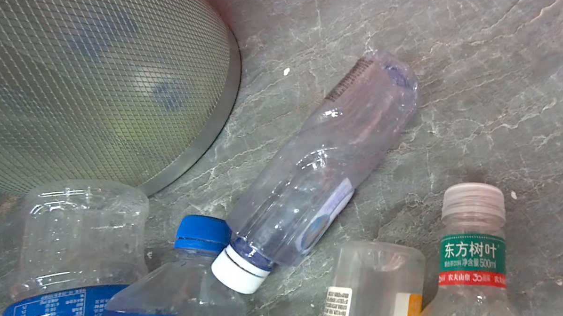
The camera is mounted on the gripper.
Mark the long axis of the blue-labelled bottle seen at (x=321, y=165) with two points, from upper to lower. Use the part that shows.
(x=404, y=62) and (x=226, y=285)
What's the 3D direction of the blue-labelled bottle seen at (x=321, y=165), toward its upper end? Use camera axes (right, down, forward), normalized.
(0.62, -0.78, -0.03)
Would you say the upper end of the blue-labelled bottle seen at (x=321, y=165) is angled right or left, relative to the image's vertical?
right
